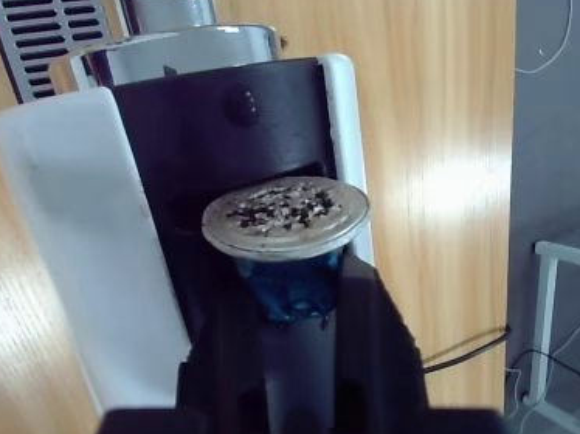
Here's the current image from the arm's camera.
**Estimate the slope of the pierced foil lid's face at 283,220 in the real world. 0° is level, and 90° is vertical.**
72 degrees.

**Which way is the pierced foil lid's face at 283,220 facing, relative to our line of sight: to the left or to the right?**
Left.

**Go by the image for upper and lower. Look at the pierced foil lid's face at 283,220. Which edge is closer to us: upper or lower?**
Lower.

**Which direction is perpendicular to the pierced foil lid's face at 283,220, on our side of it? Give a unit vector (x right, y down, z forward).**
[-0.09, -0.84, -0.54]

